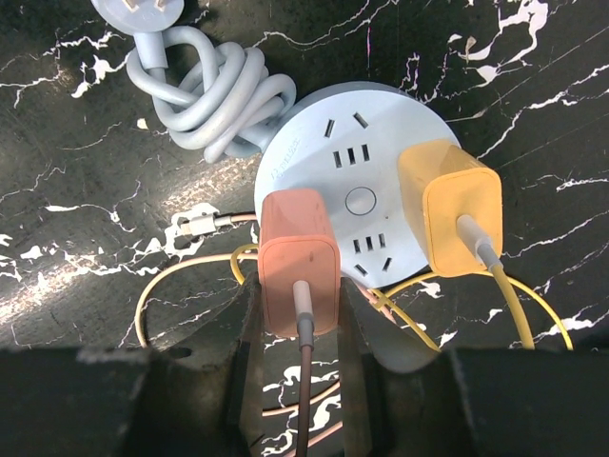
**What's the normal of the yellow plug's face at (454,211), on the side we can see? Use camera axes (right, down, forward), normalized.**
(-0.04, 0.39, -0.92)

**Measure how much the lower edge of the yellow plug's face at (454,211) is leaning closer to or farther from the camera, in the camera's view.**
Farther by 22 degrees

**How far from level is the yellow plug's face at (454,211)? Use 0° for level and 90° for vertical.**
2 degrees

